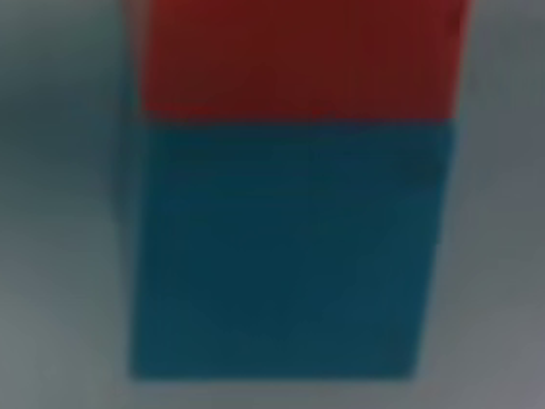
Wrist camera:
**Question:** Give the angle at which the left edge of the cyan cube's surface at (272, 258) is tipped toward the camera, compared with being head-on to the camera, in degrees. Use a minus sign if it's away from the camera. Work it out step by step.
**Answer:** Normal (right, down, forward): [0.20, 0.48, -0.86]
Result: 13

